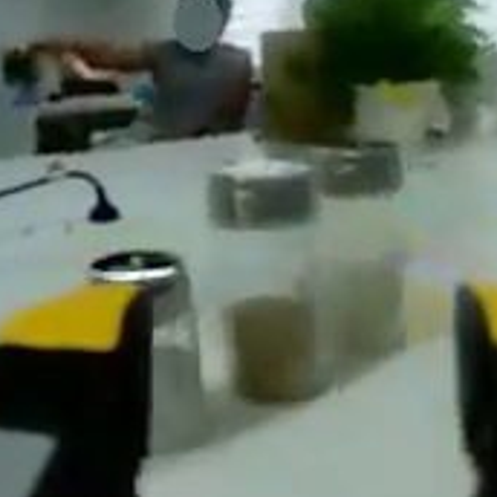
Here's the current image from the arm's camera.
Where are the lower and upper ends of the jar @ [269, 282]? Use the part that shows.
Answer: [282, 402] and [258, 162]
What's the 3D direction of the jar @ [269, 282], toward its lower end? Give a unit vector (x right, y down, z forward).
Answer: [0.09, 0.96, 0.27]
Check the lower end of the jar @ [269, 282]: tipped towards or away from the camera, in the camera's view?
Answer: away from the camera
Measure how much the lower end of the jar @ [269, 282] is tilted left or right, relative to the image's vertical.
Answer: right by 6 degrees
